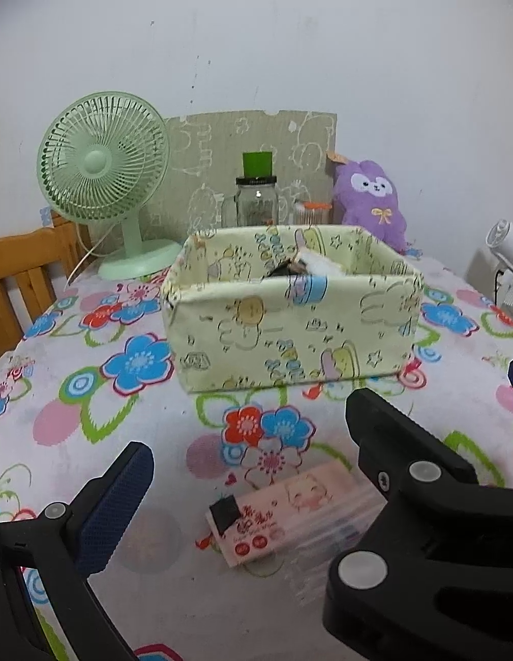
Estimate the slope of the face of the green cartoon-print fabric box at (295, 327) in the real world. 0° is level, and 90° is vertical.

88°.

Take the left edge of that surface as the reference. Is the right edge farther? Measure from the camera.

Yes.

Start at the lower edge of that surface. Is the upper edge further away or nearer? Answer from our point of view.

Nearer.

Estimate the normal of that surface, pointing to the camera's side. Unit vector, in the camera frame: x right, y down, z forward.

[0.08, 0.56, -0.83]

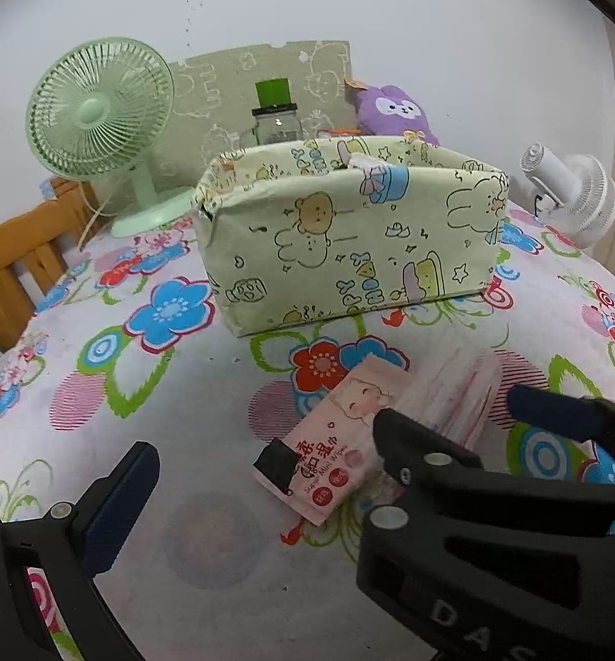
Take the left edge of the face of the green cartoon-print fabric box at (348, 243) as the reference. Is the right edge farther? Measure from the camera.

Yes.

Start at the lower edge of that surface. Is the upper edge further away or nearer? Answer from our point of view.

Nearer.

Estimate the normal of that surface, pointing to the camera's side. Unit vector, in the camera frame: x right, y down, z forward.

[0.20, 0.67, -0.72]

